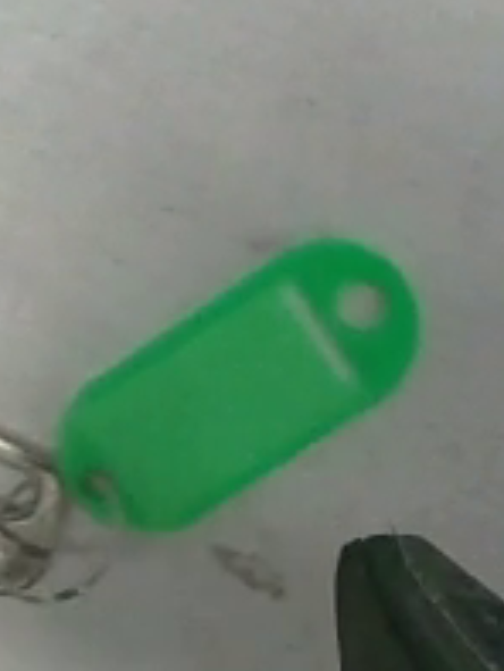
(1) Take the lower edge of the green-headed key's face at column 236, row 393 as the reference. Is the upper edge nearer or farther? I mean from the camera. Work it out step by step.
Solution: Normal (right, down, forward): (0.01, 0.22, -0.97)
Result: Nearer.
